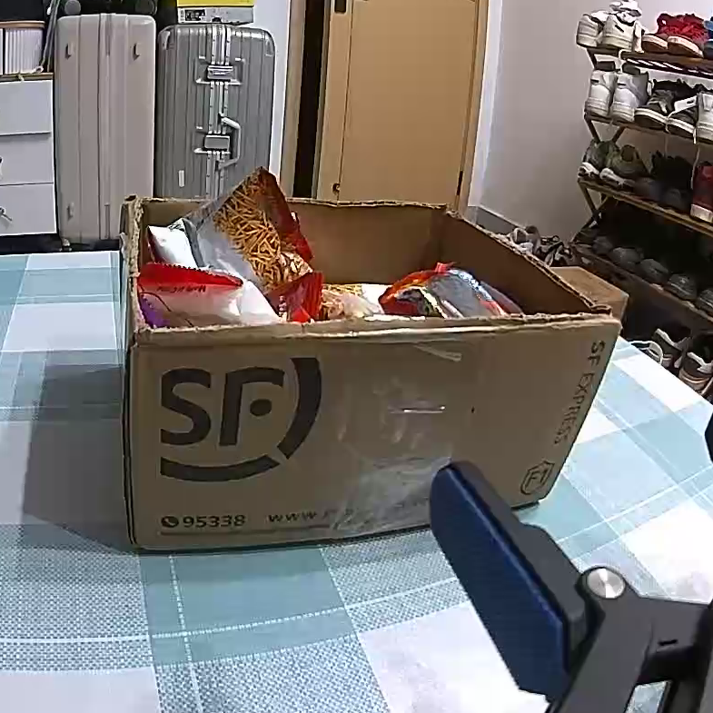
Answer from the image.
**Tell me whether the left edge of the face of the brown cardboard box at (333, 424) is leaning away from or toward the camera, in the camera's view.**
toward the camera

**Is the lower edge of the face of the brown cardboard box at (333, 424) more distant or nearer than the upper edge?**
more distant

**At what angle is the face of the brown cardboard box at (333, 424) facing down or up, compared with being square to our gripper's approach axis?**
down by 12 deg

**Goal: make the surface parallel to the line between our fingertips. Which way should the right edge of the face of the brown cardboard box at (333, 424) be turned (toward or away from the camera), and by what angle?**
turn it toward the camera by 4 deg

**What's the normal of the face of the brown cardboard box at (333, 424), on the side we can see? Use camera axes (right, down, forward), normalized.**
[0.31, 0.54, -0.78]

